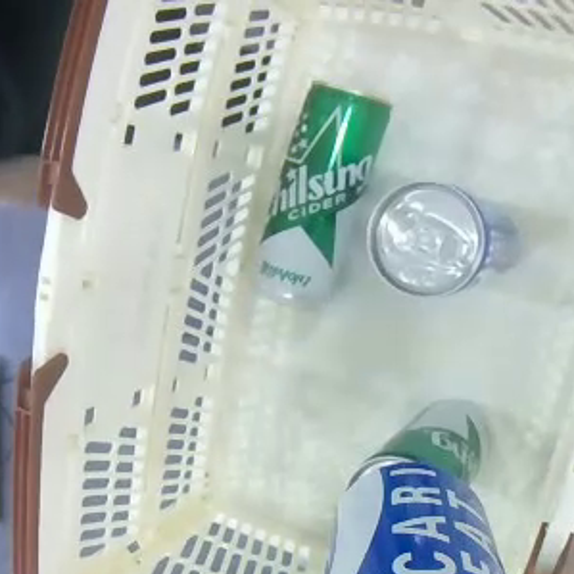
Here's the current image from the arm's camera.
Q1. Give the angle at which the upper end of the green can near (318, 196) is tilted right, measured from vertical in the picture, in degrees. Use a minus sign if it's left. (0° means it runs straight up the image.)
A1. 19

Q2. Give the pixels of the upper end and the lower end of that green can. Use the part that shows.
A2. (355, 92) and (284, 300)

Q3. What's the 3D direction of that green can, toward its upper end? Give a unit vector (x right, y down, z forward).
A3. [0.29, -0.94, -0.19]

